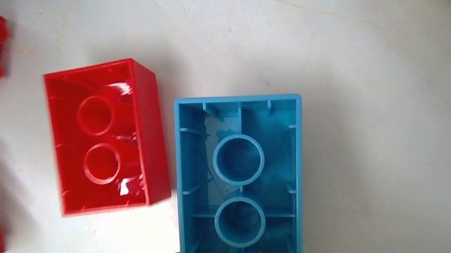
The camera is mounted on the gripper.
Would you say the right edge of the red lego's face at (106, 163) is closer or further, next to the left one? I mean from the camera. closer
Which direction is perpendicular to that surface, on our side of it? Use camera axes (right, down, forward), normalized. x=-0.12, y=-0.10, z=-0.99
